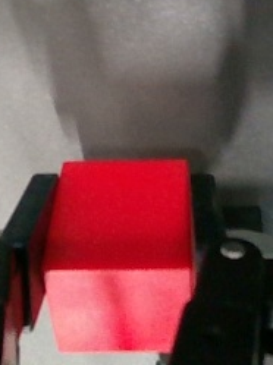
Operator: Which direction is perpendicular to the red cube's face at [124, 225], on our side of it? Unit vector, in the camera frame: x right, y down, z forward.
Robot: (-0.04, -0.62, -0.78)
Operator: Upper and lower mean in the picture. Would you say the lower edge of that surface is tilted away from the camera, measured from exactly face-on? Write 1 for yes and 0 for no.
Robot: 0
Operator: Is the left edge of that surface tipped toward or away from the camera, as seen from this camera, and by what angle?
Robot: 4° away from the camera
